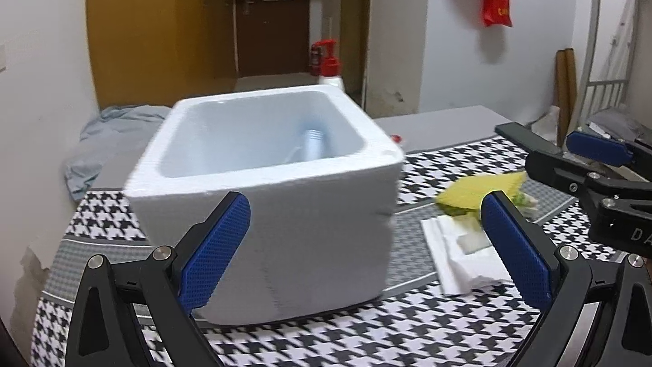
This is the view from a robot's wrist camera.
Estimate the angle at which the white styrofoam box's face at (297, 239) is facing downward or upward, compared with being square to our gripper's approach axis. down by 7 deg
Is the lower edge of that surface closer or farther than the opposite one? farther
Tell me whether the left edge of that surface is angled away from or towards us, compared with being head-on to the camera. towards
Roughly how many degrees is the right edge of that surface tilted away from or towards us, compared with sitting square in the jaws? away by 22 deg
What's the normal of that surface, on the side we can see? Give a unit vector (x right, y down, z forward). [0.26, 0.56, -0.78]
